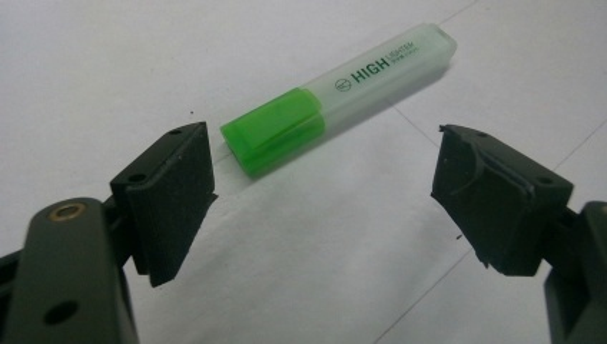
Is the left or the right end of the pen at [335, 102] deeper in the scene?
the right end
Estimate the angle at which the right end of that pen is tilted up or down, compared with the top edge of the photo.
28 deg up
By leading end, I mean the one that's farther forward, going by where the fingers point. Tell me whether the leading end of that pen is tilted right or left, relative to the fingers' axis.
right
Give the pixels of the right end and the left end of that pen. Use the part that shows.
[454, 40] and [232, 157]
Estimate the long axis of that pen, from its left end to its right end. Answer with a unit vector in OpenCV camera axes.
x=0.84, y=-0.49, z=0.25
